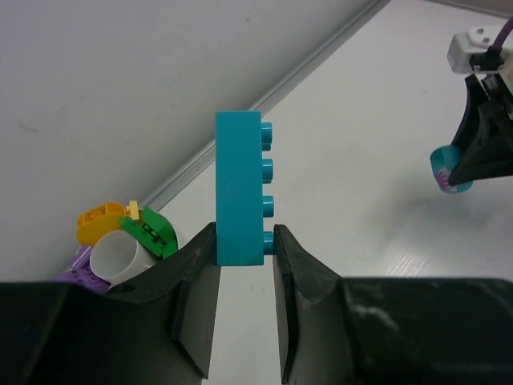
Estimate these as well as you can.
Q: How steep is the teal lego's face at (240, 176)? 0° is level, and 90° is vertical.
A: 28 degrees.
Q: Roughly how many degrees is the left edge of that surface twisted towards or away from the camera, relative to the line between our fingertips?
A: Towards by 1 degree.
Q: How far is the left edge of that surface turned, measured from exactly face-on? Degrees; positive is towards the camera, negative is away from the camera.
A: -3
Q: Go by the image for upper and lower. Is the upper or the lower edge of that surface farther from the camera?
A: Upper.
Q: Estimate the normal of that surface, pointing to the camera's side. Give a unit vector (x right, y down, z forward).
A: x=0.00, y=-0.11, z=-0.99
